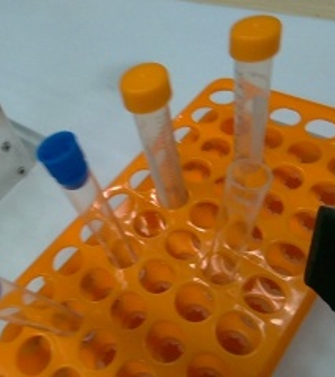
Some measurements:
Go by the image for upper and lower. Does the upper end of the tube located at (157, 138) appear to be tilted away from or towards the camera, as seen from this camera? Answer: towards
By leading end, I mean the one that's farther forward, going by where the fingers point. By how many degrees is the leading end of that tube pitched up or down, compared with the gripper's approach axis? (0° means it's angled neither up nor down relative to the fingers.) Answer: down by 55°
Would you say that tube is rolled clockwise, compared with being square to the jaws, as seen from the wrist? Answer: no
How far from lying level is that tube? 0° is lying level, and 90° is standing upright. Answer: 86°
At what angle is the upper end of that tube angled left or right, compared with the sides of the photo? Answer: left by 15°
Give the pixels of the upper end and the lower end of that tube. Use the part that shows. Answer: (138, 65) and (175, 208)
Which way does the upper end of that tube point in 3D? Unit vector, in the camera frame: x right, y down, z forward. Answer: x=-0.15, y=-0.58, z=-0.80
